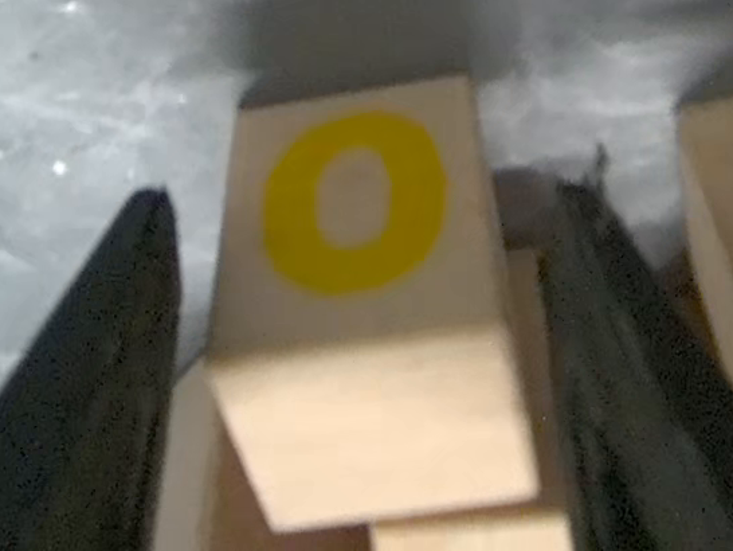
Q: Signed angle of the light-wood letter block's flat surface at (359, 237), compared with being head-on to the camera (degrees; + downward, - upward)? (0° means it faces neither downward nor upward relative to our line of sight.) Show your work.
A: Normal (right, down, forward): [-0.15, -0.44, -0.89]
Result: -28
